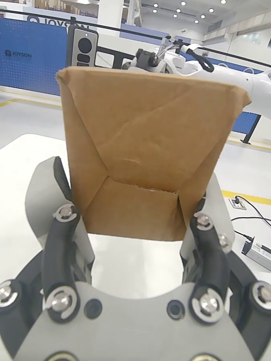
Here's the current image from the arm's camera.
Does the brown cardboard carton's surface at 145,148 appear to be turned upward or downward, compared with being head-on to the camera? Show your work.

Normal (right, down, forward): x=-0.02, y=0.53, z=-0.84
Result: Downward

